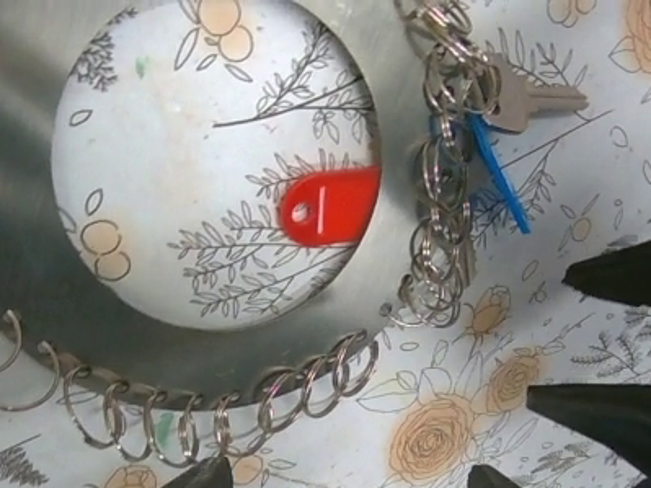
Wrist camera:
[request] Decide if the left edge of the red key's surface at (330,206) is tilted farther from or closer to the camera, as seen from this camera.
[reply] closer
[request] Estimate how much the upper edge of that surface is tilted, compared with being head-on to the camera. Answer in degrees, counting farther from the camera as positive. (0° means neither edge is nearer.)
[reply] -17
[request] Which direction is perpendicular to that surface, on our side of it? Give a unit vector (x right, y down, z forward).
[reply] [0.41, 0.31, -0.86]
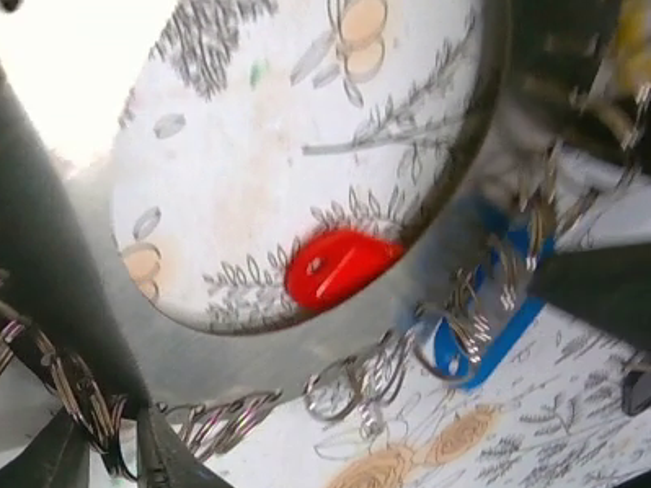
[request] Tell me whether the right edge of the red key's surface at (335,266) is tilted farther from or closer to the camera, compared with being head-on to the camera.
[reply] farther
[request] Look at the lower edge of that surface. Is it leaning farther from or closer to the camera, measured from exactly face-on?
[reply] farther
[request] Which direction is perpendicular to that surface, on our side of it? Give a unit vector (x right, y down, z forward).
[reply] [0.56, 0.48, -0.68]
